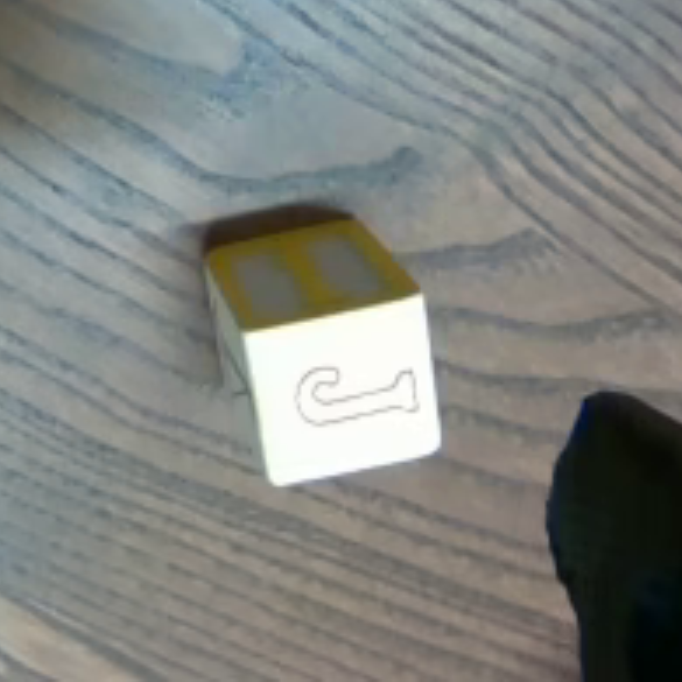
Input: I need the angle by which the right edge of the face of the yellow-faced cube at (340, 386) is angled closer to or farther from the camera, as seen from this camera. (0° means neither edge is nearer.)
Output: 20° farther
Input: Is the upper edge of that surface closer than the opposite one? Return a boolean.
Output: true
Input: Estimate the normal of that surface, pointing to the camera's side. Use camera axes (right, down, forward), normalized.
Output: [0.30, 0.48, -0.82]
